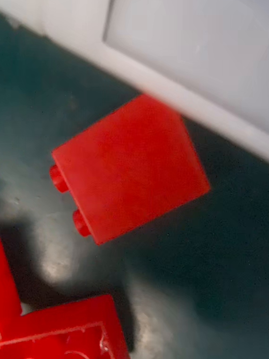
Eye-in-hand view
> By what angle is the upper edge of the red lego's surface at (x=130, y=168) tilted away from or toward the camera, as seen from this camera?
toward by 3 deg
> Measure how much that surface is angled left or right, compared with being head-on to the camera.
left by 3 deg
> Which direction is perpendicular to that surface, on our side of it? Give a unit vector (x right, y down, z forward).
[-0.05, 0.09, -0.99]
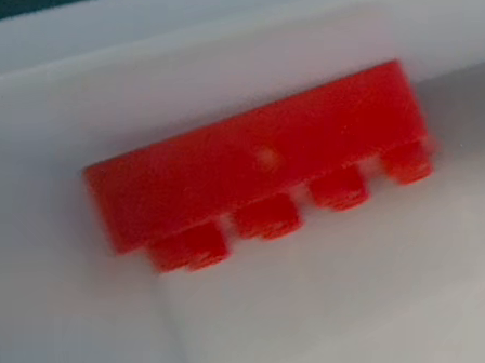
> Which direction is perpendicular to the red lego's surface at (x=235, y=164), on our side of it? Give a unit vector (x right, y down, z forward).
[-0.28, -0.05, -0.96]
